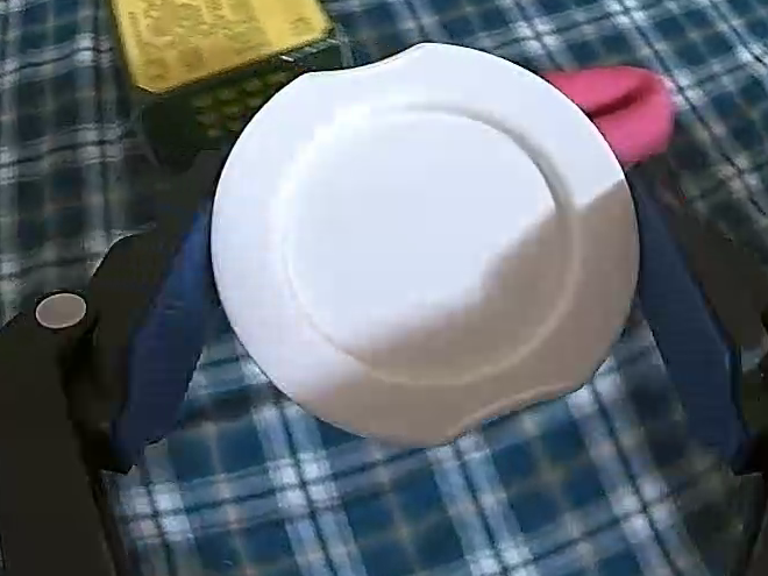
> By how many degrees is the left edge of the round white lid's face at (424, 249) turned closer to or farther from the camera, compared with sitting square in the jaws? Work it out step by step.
Normal (right, down, forward): (0.02, -0.17, -0.99)
Line between the fingertips: (1.00, 0.01, -0.04)
Result: 4 degrees closer to the camera.
